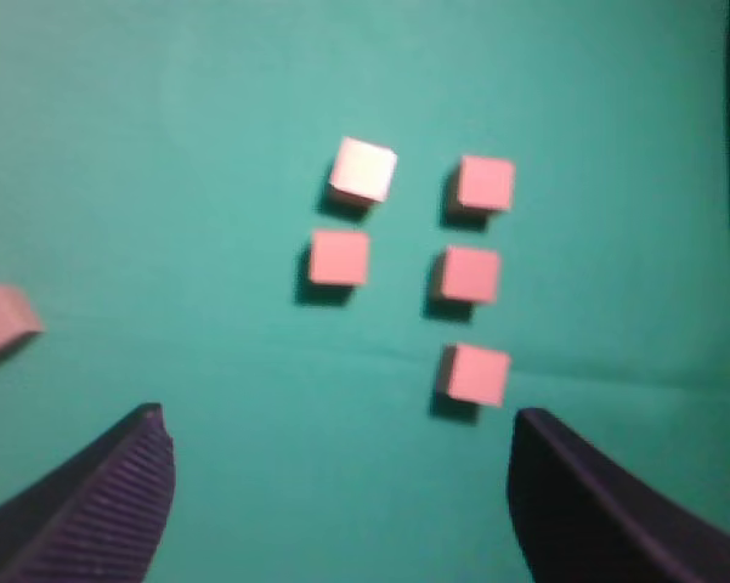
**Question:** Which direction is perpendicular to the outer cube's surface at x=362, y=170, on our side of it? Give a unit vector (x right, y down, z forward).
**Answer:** [0.12, -0.11, -0.99]

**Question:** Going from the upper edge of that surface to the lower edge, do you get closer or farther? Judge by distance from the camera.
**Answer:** Closer.

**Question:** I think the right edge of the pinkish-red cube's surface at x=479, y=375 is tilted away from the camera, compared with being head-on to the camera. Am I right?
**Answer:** Yes.

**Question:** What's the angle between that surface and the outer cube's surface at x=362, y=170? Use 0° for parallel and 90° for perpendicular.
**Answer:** 3 deg.

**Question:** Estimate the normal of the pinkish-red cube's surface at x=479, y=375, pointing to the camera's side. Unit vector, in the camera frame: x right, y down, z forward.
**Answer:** [0.16, -0.08, -0.98]

